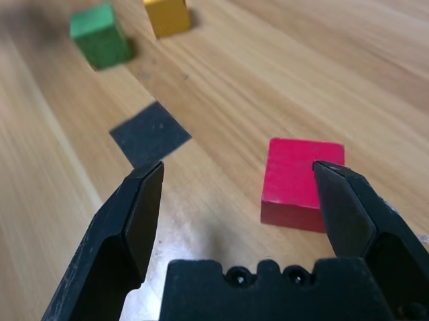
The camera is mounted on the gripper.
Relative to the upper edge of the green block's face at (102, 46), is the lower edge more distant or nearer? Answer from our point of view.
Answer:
more distant
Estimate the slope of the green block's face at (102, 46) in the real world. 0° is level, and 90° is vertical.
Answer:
89°
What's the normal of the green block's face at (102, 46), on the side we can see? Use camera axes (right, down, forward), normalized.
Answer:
x=0.32, y=0.78, z=-0.54
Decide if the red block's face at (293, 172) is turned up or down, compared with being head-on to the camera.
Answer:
up
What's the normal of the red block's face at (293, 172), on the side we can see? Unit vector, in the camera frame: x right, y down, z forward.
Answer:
x=-0.13, y=-0.50, z=-0.85
